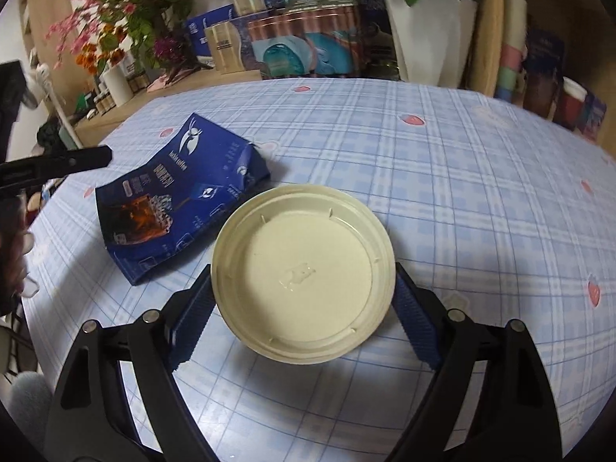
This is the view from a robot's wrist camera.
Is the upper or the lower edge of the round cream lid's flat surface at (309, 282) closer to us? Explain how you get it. Normal (right, down, forward): x=-0.10, y=-0.45, z=-0.89
Result: The lower edge
